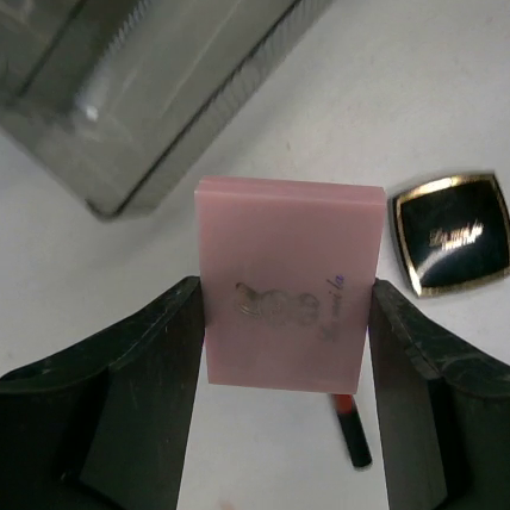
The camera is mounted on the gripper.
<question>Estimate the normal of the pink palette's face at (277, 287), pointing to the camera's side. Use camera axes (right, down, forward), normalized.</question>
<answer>(-0.13, 0.49, -0.86)</answer>
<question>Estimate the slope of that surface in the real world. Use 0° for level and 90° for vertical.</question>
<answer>23°.</answer>
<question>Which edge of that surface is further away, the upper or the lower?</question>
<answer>The lower edge.</answer>
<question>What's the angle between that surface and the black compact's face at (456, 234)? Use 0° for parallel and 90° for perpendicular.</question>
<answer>22°.</answer>
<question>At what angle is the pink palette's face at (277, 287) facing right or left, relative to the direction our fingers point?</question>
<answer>2° left.</answer>
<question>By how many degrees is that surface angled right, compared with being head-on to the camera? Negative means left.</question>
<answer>-6</answer>
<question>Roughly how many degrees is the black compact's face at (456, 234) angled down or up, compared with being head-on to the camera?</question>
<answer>5° down.</answer>
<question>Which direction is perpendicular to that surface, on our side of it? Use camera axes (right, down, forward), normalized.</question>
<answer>(-0.12, 0.13, -0.98)</answer>
